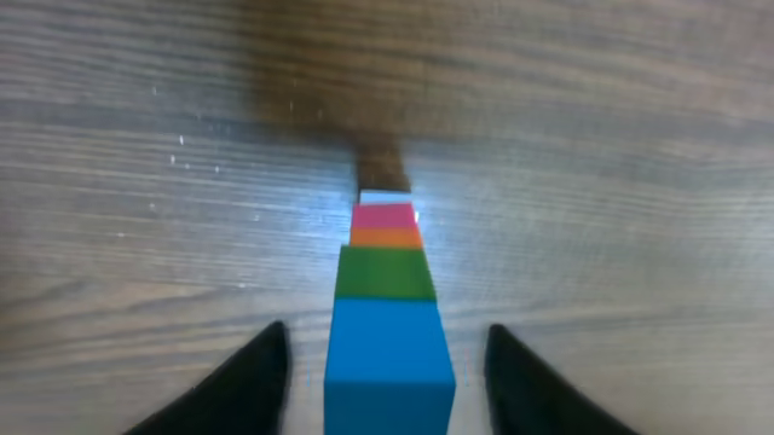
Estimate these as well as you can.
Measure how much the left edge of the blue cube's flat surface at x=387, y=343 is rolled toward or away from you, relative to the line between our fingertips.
toward me by 1°
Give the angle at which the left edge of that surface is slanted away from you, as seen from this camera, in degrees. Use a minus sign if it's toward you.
-3
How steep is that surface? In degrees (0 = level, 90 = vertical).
87°
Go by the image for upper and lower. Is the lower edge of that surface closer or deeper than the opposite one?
closer
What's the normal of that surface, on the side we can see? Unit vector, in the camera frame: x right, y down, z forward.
(0.03, -0.91, -0.42)
